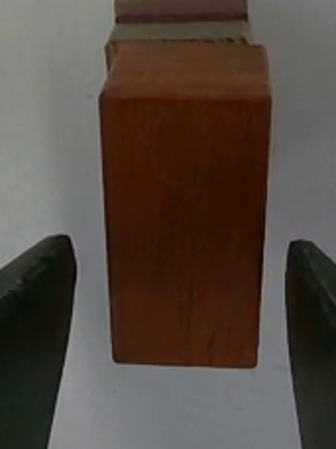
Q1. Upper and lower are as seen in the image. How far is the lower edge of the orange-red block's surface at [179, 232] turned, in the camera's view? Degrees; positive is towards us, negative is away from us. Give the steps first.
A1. Normal (right, down, forward): [-0.07, 0.50, -0.86]
Result: -31

